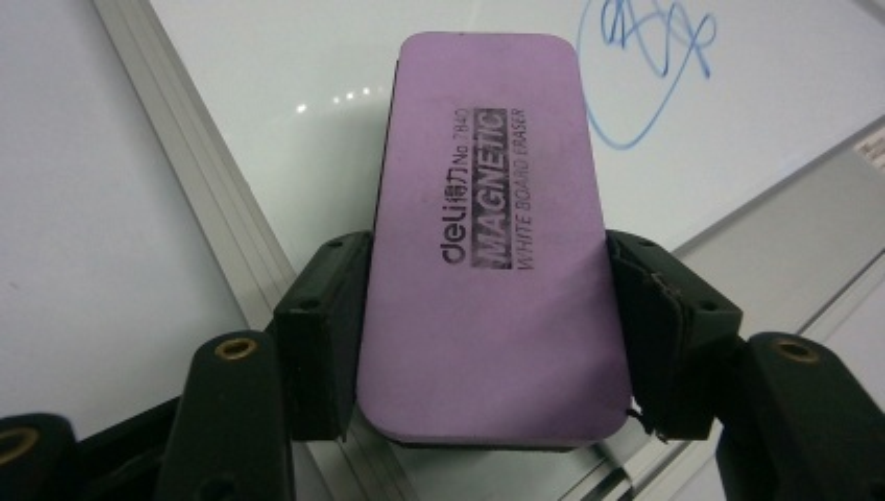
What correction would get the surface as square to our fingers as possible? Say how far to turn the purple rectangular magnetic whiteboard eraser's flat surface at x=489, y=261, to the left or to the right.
turn it left by 4°
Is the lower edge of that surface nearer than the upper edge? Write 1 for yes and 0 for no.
1
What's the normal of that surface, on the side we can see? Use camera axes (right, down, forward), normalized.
(0.05, -0.43, -0.90)
